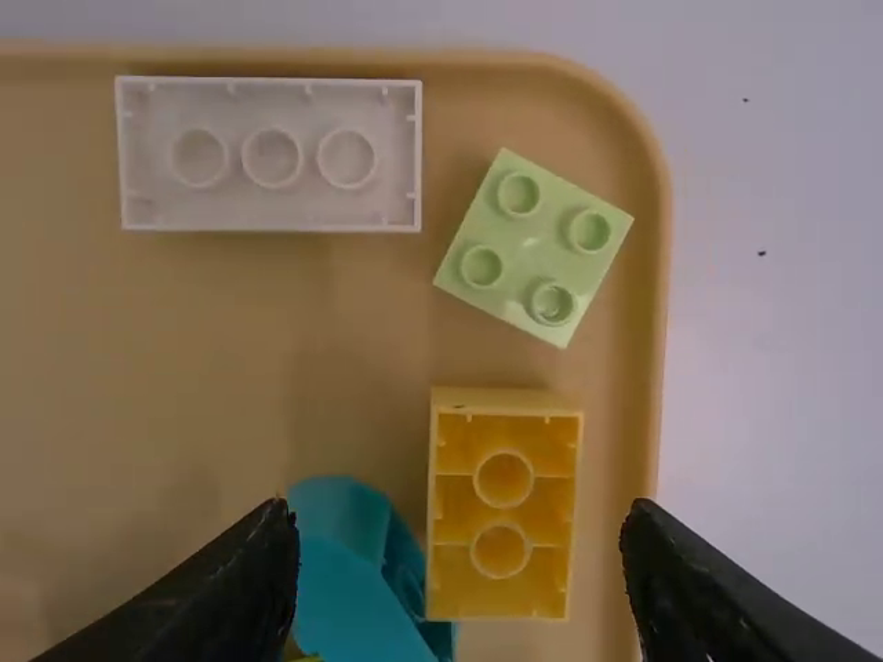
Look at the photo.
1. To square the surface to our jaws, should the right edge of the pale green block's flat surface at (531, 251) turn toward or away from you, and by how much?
Turn it toward me by 2°
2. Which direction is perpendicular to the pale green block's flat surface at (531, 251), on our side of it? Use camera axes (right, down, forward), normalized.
x=0.01, y=0.13, z=-0.99
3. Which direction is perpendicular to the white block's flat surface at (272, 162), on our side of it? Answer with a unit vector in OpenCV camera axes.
x=-0.01, y=0.12, z=-0.99
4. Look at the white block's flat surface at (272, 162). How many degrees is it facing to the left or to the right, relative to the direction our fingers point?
To the right by 1°
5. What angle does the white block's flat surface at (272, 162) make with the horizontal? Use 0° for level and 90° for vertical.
1°
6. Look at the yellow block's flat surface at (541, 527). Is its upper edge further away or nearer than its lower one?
Nearer
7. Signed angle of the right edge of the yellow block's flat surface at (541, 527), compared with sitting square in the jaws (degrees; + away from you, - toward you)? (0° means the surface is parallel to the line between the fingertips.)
3
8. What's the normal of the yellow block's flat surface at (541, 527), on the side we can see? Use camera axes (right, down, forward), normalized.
x=0.03, y=0.07, z=-1.00
